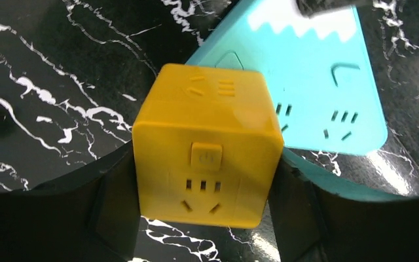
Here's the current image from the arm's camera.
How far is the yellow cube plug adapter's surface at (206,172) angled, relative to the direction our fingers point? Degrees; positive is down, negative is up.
-22
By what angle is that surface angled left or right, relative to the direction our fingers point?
1 degree left
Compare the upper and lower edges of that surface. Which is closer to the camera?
upper
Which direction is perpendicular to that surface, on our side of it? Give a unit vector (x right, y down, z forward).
[-0.03, 0.54, -0.84]
